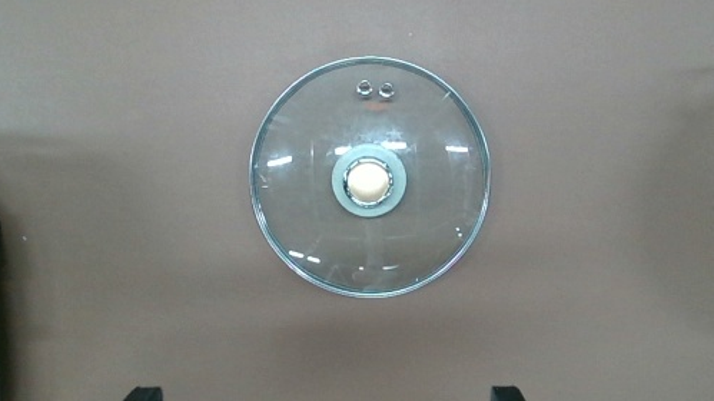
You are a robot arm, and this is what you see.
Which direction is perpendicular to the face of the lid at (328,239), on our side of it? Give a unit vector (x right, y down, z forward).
x=-0.03, y=0.11, z=-0.99
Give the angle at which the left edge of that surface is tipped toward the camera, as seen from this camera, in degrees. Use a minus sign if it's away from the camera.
-5
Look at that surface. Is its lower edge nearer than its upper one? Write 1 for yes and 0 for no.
0
